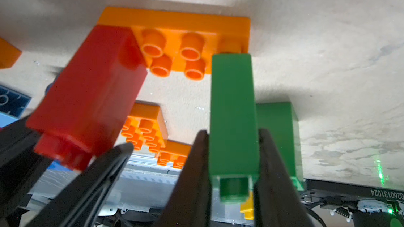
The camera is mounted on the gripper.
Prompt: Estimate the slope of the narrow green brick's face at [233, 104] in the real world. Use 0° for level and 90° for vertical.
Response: 87°.

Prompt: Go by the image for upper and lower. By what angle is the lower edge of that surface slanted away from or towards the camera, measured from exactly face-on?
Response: 19° towards.

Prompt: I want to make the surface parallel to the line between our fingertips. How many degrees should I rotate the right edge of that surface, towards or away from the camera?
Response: Turn it 1° towards the camera.

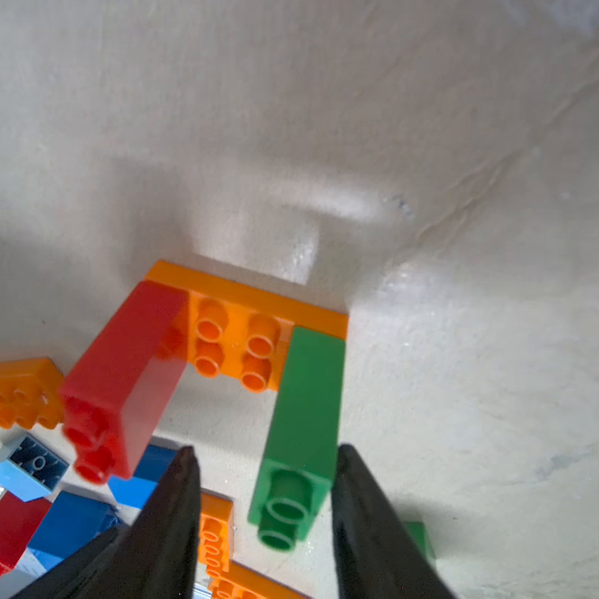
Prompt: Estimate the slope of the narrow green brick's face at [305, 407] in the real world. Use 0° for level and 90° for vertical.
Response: 86°.

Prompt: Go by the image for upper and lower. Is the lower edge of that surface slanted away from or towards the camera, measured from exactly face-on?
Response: Towards.

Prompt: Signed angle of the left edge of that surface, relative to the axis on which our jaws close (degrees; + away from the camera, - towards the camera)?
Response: -4

